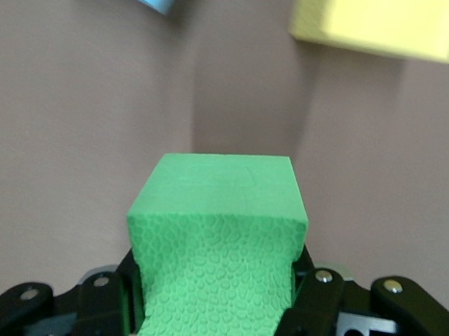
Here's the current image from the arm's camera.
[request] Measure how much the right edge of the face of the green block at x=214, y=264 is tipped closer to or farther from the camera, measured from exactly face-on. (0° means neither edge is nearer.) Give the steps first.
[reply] Normal (right, down, forward): x=-0.01, y=0.24, z=-0.97
Result: 2 degrees closer
